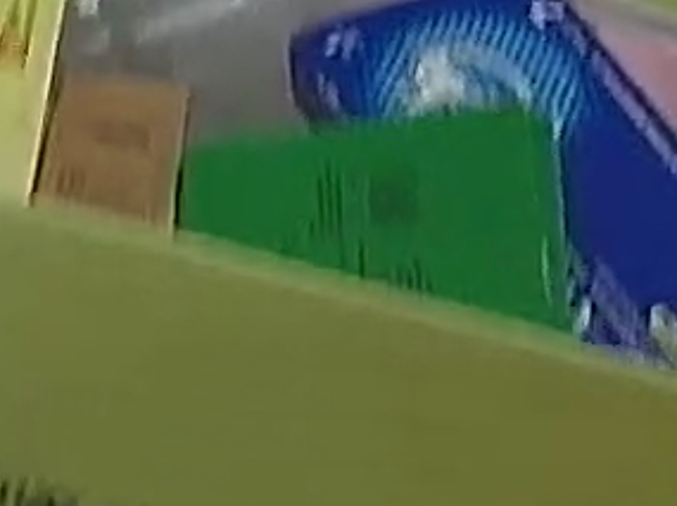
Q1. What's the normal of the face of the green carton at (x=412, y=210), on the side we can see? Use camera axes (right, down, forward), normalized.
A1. [-0.24, -0.61, -0.76]

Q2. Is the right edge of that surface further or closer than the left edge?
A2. closer

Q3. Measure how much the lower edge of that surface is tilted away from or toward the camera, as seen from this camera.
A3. toward by 40 deg

